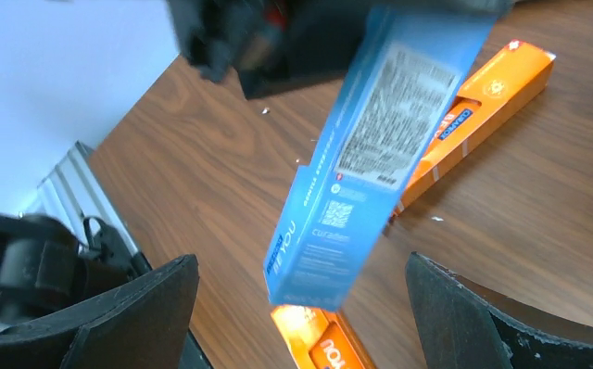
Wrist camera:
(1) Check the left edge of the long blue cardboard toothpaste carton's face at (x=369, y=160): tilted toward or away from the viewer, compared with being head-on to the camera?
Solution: toward the viewer
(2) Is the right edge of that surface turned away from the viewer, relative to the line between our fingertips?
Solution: yes
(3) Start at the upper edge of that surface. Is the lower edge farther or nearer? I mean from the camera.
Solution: farther
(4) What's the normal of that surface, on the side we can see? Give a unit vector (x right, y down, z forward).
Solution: (0.16, 0.37, -0.91)
